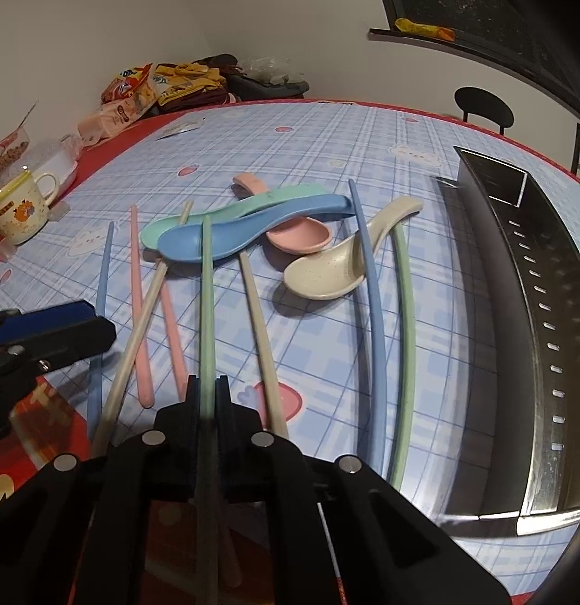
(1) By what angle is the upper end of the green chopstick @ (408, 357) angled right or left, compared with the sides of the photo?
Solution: 1 deg right.
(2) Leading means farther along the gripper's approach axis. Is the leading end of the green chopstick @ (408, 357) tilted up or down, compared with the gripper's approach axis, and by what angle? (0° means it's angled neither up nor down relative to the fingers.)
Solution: 42 deg up.
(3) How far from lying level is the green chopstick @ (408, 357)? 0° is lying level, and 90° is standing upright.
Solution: 0 deg.
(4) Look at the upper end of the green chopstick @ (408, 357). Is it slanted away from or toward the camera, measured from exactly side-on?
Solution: Away from the camera.
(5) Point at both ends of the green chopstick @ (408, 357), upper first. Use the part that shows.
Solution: (396, 224) and (391, 489)
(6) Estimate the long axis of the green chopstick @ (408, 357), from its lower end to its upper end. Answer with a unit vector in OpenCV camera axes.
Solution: [0.20, -0.77, 0.61]
